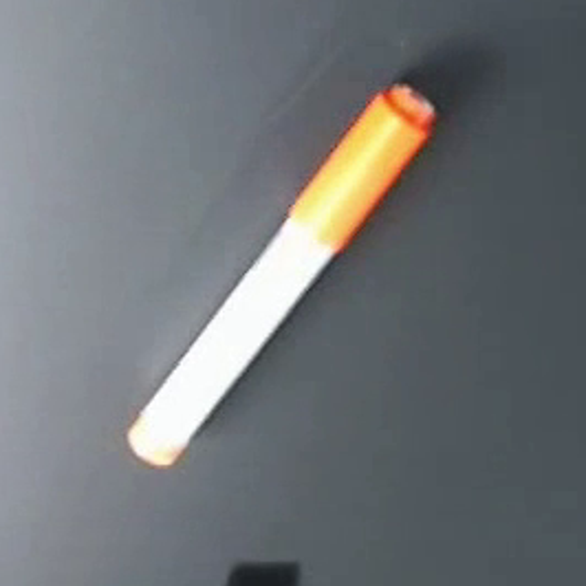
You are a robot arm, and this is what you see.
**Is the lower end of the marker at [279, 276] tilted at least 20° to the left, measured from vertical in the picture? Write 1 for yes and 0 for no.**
1

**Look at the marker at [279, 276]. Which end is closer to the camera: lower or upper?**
upper

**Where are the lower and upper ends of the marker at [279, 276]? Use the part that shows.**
[138, 456] and [420, 95]

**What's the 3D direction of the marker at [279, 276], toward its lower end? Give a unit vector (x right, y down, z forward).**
[-0.57, 0.72, 0.40]

